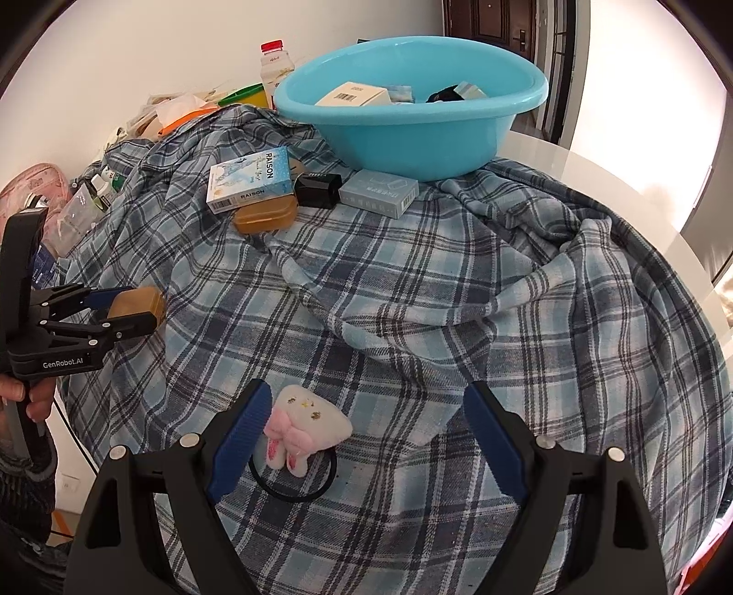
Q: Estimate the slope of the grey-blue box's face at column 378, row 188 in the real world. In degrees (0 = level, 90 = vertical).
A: 6°
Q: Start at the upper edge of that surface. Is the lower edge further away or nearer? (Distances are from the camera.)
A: Nearer
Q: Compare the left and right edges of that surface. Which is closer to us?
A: Right
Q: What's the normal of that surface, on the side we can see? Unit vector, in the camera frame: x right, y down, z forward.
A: (-0.12, -0.52, -0.85)
